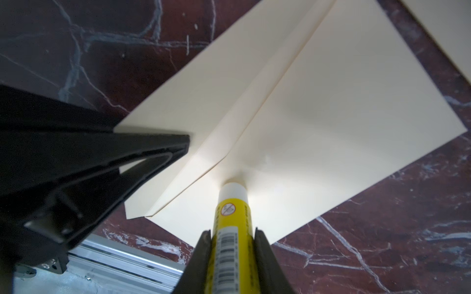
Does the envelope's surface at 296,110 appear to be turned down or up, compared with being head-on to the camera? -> Down
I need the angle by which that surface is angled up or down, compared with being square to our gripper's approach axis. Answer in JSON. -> {"direction": "down", "degrees": 2}
